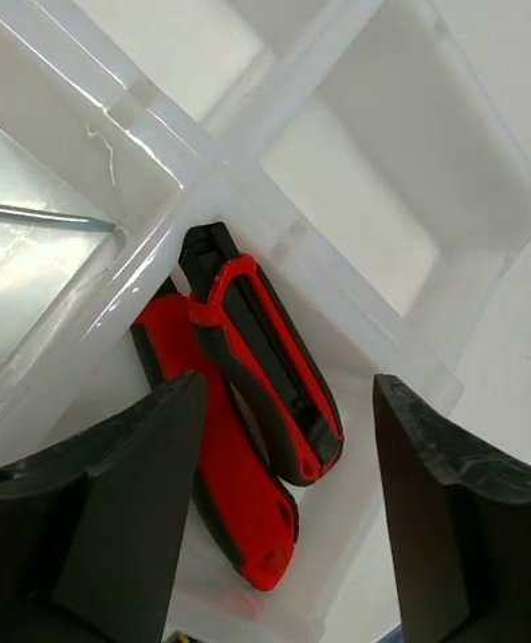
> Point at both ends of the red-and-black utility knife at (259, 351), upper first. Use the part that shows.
(195, 226) and (324, 476)
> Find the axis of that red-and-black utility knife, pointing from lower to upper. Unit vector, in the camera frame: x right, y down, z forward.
[-0.34, -0.71, -0.62]
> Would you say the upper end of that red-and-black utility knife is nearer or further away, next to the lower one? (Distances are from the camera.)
nearer
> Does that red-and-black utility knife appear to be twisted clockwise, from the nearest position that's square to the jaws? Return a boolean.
false
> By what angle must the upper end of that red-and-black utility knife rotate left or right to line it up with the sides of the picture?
turn it right by 27 degrees
